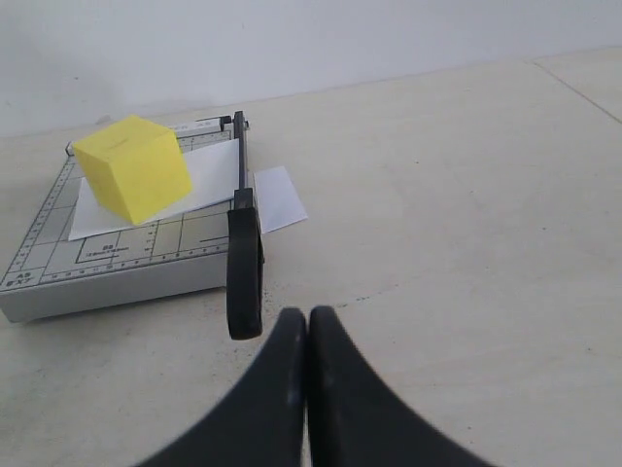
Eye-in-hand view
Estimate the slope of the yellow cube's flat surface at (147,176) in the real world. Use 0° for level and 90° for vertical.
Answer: 89 degrees
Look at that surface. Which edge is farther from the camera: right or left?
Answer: The right edge
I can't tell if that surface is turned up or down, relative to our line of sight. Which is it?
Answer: Down
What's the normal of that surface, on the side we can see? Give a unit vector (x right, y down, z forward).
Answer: (0.75, 0.36, -0.56)
